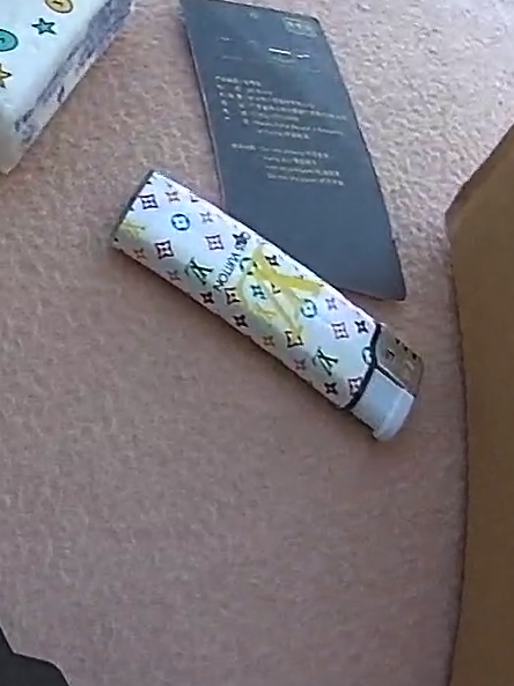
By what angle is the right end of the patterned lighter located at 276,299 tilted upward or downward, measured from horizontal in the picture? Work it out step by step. Ends: right 411,410; left 130,200
Result: Downward by 37°
